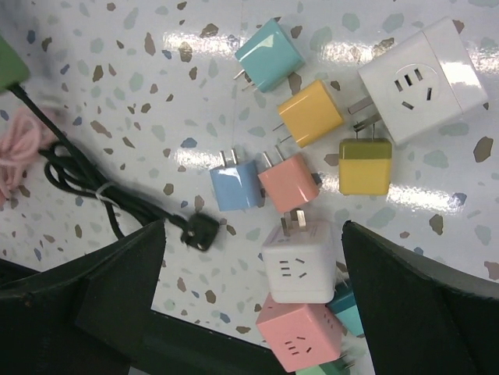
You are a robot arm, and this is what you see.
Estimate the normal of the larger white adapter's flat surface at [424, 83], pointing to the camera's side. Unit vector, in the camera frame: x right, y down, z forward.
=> x=-0.31, y=0.27, z=-0.91
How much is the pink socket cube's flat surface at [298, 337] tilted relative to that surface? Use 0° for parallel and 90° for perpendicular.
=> 1°.
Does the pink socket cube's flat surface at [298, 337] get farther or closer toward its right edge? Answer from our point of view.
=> Closer.
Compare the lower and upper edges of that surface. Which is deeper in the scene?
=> Lower.
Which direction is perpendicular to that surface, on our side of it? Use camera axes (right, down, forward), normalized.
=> x=-0.32, y=0.27, z=-0.91
